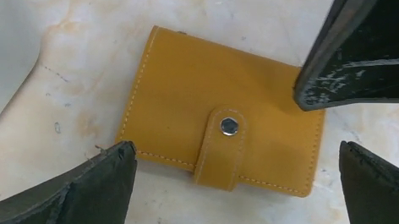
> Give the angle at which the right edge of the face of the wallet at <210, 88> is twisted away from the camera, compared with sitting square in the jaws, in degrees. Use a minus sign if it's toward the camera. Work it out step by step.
Normal (right, down, forward): x=0.06, y=-0.20, z=-0.98
Line between the fingertips: x=1.00, y=0.00, z=-0.10
Result: 9
